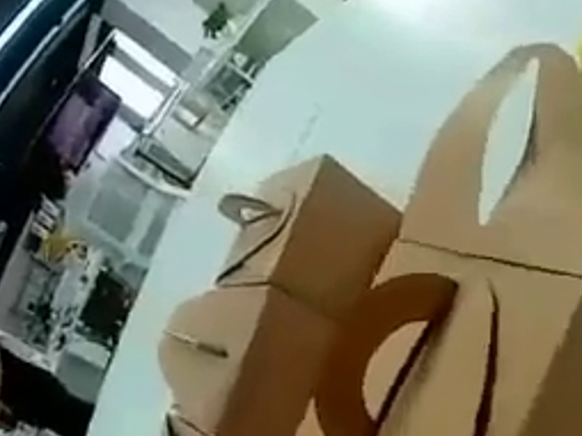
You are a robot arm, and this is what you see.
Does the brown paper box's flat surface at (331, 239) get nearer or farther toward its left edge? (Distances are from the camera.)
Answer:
nearer
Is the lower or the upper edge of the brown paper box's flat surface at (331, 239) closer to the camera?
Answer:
lower
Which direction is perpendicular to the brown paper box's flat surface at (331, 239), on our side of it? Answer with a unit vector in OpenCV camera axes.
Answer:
x=0.49, y=-0.16, z=-0.86
